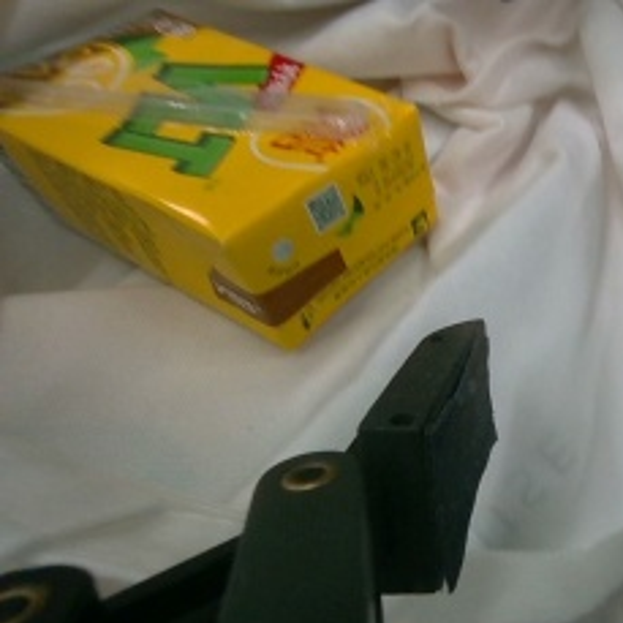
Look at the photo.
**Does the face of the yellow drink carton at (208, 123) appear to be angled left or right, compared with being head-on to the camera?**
Left

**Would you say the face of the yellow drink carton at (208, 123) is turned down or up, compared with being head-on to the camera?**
Up

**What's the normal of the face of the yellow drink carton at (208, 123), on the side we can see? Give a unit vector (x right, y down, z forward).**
x=-0.27, y=-0.64, z=-0.72

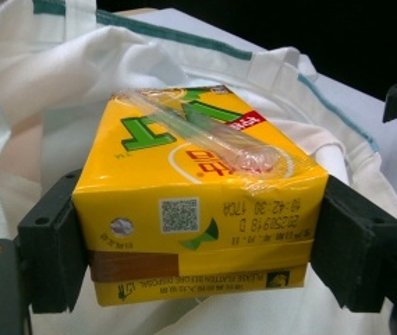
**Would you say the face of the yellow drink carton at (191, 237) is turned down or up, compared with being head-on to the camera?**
Down

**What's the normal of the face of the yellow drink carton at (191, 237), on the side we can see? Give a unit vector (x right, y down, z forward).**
x=0.15, y=0.37, z=-0.92

